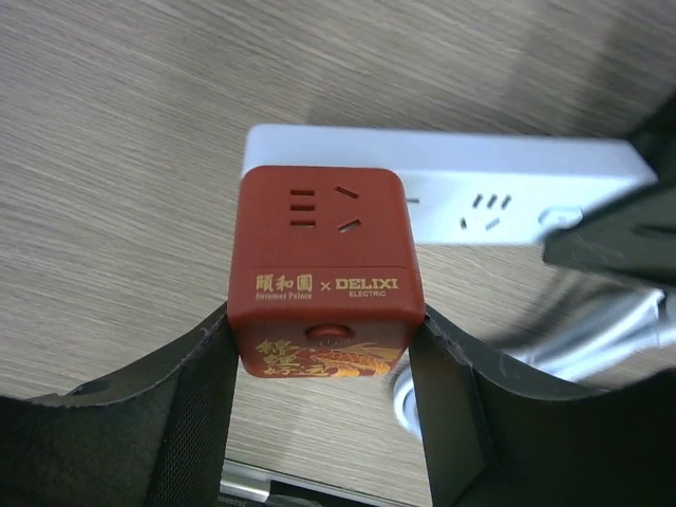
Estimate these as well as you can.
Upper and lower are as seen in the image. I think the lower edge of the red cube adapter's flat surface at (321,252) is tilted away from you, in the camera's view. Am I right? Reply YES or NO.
NO
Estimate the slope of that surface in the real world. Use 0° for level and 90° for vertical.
51 degrees.
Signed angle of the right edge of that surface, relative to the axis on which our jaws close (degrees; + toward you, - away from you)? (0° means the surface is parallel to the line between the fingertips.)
-4
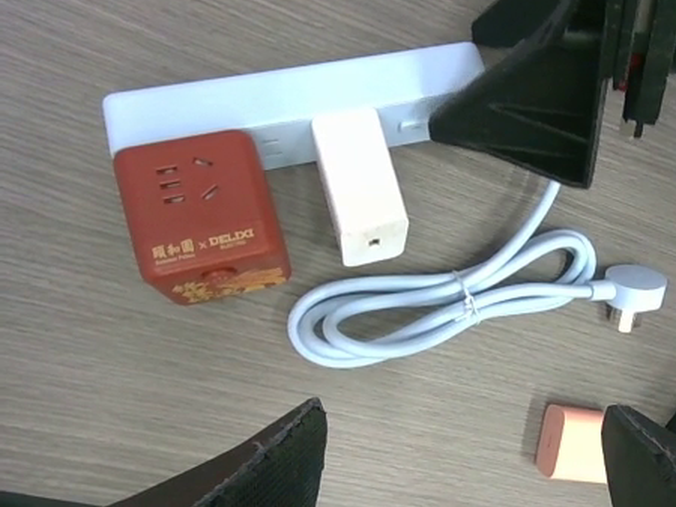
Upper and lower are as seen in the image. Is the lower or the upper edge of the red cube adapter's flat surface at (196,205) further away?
The upper edge.
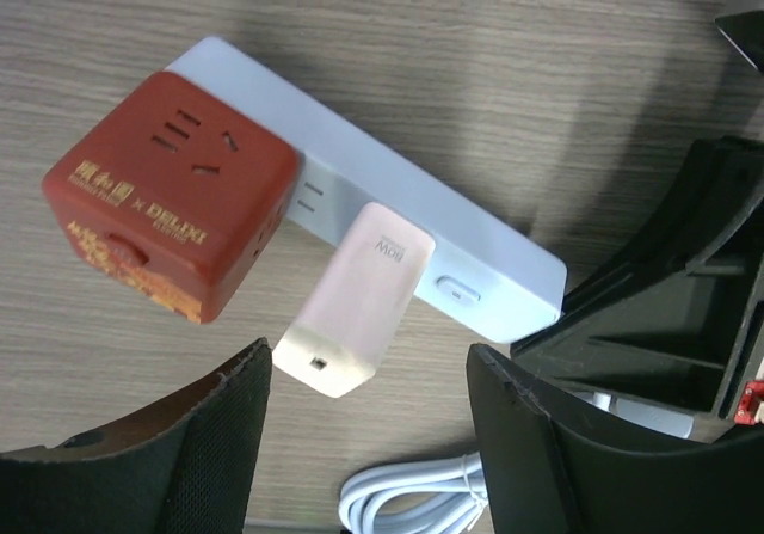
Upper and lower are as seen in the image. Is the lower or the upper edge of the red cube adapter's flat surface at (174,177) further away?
The upper edge.
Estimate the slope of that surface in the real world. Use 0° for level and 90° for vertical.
51 degrees.
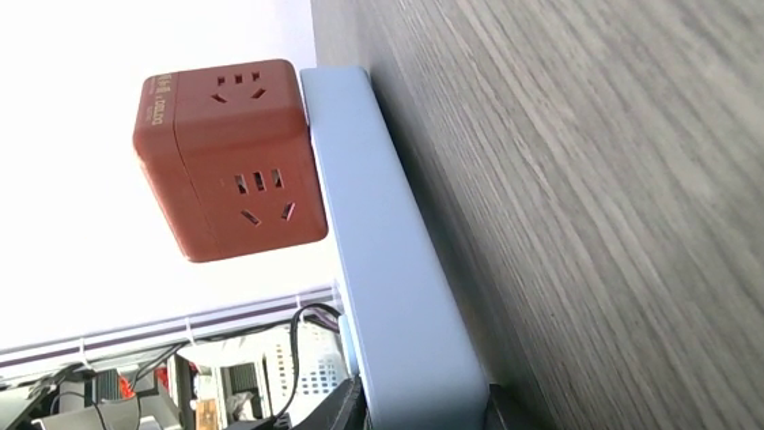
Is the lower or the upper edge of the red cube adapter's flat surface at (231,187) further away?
The lower edge.
